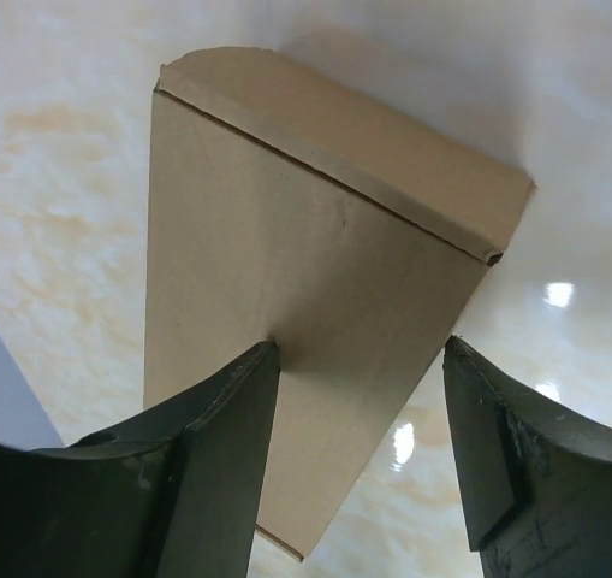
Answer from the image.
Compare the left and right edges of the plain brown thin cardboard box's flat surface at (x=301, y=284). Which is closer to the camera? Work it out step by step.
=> Normal (right, down, forward): x=-0.45, y=0.49, z=-0.75
Result: right
